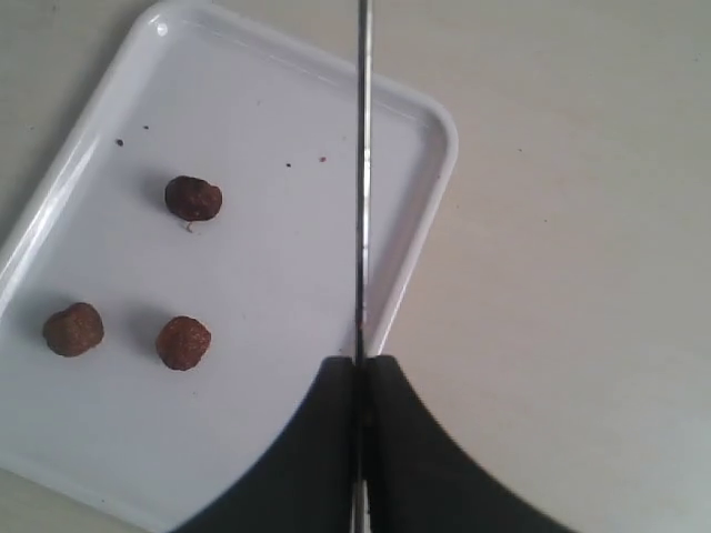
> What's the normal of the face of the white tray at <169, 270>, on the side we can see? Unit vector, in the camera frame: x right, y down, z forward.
(0.11, -0.17, -0.98)
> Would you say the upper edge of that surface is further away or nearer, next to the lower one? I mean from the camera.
Further away
